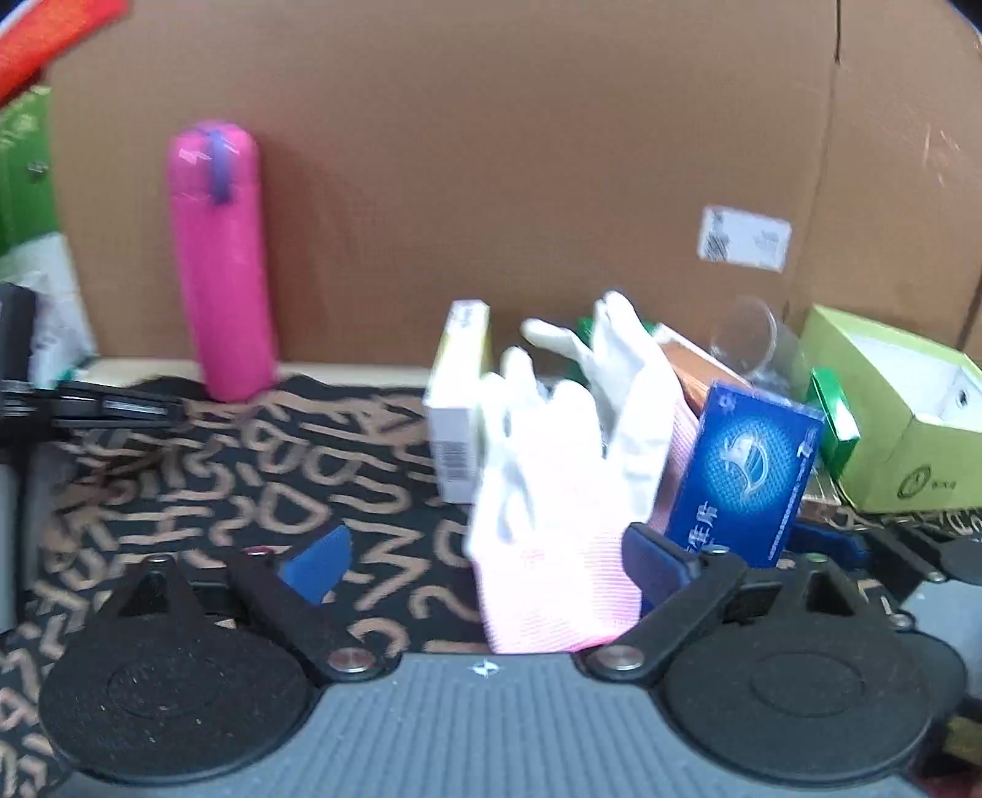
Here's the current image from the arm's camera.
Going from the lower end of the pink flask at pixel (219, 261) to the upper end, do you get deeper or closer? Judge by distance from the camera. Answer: closer
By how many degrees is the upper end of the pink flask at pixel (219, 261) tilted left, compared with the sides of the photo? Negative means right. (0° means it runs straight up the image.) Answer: 7
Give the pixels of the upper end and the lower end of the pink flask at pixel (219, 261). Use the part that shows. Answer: (210, 120) and (245, 400)
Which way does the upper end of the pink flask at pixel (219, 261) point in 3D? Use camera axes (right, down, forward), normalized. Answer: (0.12, -0.80, -0.58)
